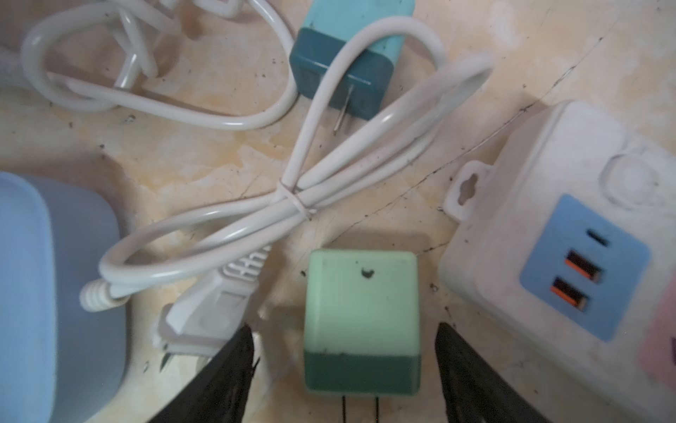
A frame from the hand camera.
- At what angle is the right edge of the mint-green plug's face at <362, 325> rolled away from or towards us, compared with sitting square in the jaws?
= towards us by 1°
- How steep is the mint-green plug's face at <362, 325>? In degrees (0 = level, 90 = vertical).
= 3°
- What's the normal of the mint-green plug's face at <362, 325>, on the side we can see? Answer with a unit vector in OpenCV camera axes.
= [-0.02, -0.05, -1.00]
